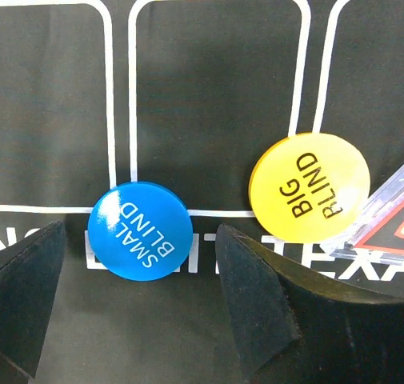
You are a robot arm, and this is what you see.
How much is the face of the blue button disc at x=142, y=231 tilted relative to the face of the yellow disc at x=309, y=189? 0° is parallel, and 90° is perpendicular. 1°
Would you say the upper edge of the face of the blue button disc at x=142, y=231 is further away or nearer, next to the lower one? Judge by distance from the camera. nearer
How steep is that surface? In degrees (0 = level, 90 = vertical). 2°
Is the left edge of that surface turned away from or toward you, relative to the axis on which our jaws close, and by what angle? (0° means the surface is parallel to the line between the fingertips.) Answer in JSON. {"direction": "away", "degrees": 5}
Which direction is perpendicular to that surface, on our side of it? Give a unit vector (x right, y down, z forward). (0.09, 0.26, -0.96)
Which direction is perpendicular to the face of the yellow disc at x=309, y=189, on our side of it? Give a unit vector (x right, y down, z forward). (0.07, 0.27, -0.96)
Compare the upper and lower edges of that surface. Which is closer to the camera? the upper edge
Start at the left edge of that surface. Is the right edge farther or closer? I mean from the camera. farther
